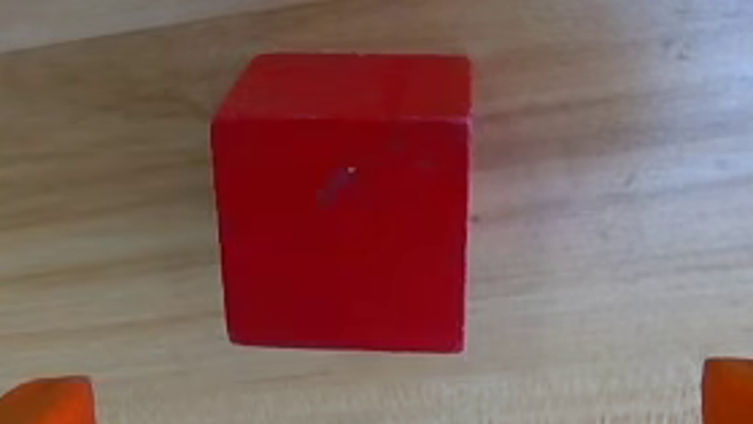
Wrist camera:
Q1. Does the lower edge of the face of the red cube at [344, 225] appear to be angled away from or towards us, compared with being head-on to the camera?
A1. away

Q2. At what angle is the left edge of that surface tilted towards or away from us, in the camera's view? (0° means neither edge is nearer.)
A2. away by 8 degrees

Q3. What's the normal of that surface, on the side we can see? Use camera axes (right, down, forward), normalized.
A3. (-0.10, 0.39, -0.91)

